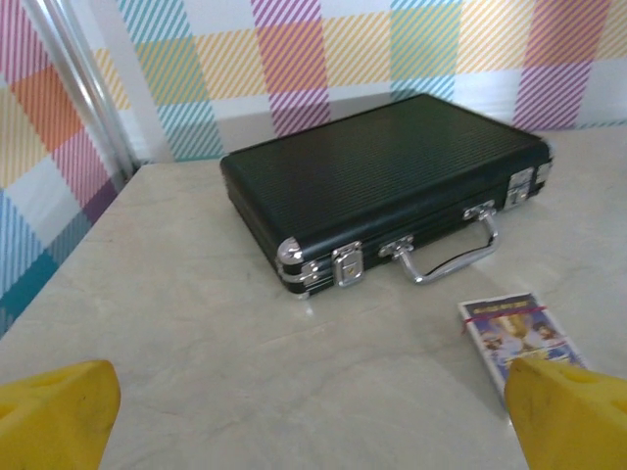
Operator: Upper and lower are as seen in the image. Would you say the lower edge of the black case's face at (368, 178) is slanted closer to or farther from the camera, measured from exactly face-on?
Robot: Closer.
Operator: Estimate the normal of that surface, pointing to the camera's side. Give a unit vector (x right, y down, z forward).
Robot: [-0.11, -0.77, -0.63]
